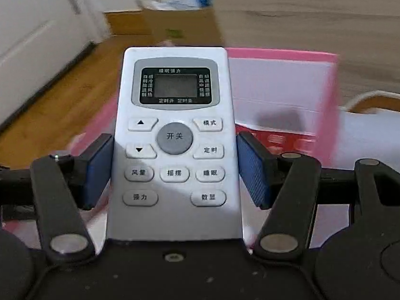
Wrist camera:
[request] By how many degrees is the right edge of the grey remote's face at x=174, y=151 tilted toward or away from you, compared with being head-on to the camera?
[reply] toward by 4 deg
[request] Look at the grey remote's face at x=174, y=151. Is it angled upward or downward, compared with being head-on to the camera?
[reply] up
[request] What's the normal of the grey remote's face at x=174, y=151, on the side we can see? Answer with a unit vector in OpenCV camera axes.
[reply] [0.00, -0.48, -0.88]
